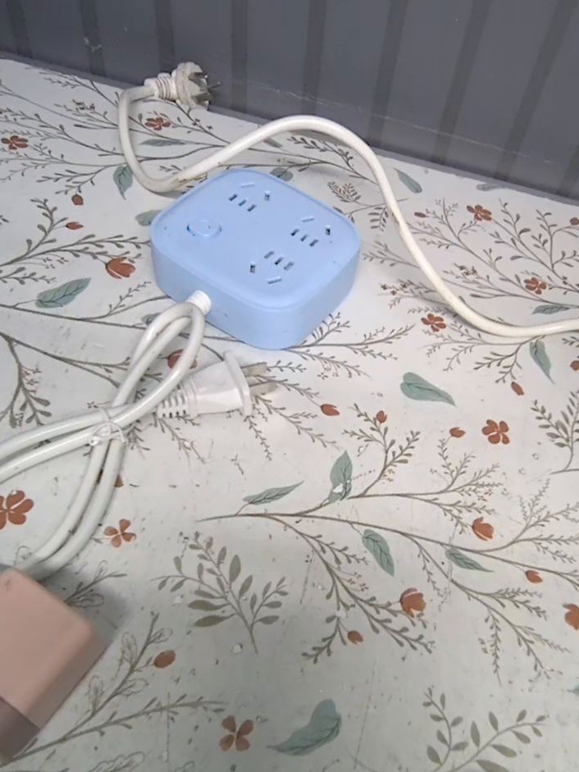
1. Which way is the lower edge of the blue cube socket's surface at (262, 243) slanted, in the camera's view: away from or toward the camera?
Toward
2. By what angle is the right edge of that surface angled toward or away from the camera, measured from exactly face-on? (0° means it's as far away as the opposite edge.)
Away by 5°
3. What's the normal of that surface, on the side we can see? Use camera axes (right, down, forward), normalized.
x=0.07, y=-0.66, z=-0.75
